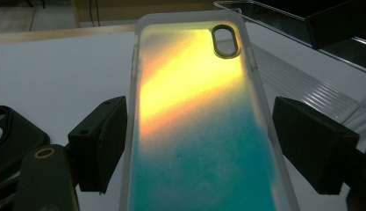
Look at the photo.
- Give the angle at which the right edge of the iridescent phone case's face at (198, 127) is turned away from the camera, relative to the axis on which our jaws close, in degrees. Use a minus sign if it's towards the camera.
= -2
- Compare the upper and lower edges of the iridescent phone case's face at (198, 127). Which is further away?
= Upper.
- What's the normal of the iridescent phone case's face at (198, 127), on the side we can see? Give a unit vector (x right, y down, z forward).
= [-0.02, -0.47, -0.88]
